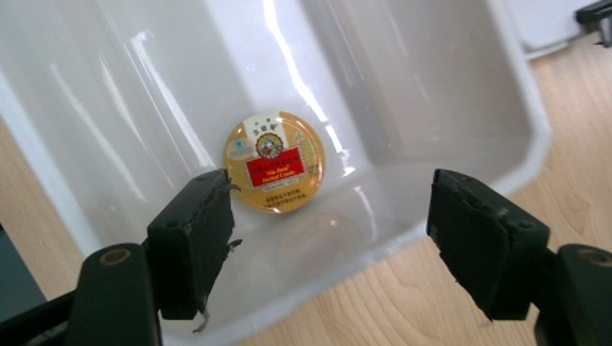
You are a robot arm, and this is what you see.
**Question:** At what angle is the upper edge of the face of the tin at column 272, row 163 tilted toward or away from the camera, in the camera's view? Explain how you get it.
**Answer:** Normal (right, down, forward): x=0.07, y=0.06, z=-1.00
Result: toward the camera by 2 degrees

